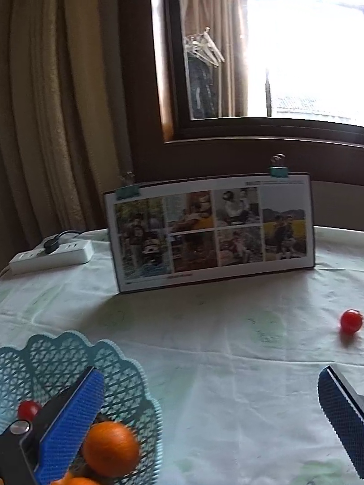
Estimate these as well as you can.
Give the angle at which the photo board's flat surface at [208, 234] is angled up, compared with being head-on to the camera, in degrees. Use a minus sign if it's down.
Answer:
-4
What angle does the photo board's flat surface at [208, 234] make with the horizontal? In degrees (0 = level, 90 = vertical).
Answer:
72°
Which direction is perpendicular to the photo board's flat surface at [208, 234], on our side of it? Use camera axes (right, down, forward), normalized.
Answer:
[0.02, 0.10, -0.99]
